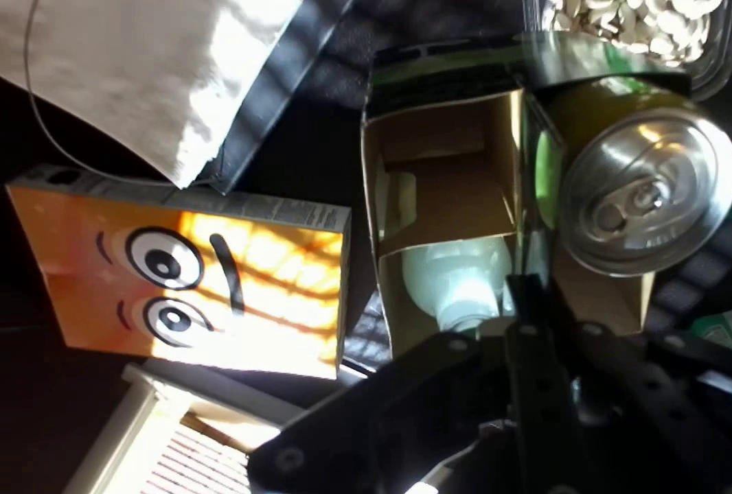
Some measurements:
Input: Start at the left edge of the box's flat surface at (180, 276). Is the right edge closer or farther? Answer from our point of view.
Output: Closer.
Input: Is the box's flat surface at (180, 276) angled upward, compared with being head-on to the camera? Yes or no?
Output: No.
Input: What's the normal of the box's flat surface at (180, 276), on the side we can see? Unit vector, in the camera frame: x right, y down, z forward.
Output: (-0.14, 0.55, -0.82)
